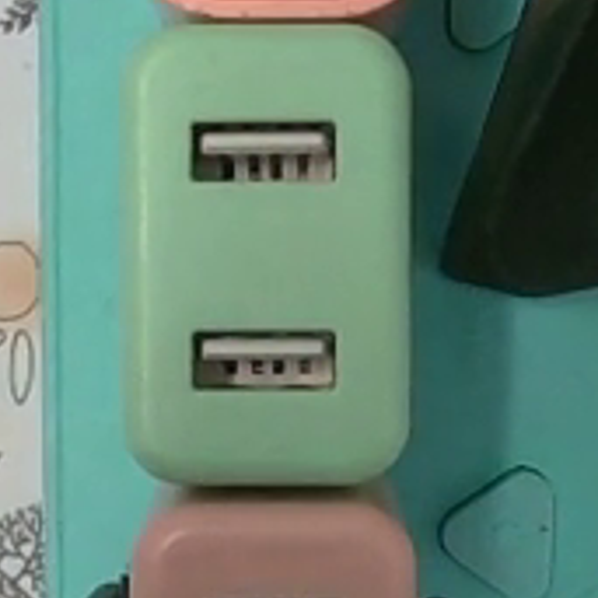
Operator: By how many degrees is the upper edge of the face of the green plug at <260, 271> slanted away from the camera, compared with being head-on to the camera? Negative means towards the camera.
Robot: 2
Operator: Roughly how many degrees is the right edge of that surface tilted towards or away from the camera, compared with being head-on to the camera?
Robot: 1° towards the camera
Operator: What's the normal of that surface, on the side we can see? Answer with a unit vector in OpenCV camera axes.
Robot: [0.01, -0.01, -1.00]
